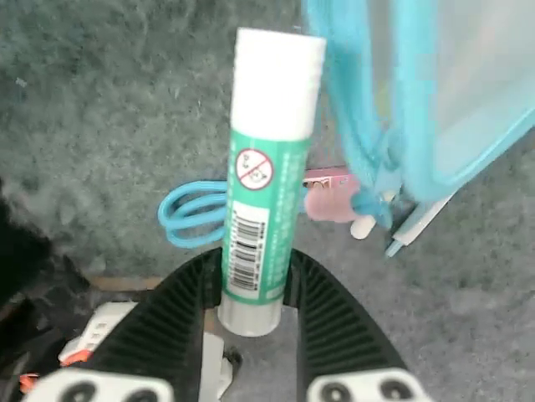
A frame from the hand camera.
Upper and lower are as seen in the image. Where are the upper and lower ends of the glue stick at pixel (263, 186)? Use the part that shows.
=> (280, 32) and (246, 336)
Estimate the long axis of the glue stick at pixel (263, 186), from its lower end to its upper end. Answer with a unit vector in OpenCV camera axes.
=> x=0.10, y=-0.89, z=-0.45
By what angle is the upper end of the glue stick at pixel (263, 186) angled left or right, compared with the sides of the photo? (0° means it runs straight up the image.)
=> 6 deg right.
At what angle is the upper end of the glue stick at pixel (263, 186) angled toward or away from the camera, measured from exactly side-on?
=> 29 deg toward.
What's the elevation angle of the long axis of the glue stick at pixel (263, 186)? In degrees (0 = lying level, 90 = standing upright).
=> 7 deg.
